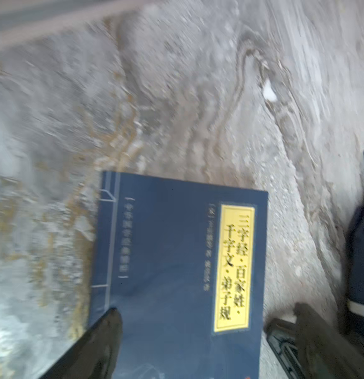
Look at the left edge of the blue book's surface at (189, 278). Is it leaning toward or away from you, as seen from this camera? Toward.
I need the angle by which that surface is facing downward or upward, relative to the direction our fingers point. 28° up.
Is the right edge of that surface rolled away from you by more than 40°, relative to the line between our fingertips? No.
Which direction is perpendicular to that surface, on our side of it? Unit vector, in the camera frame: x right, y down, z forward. [0.33, -0.04, -0.94]
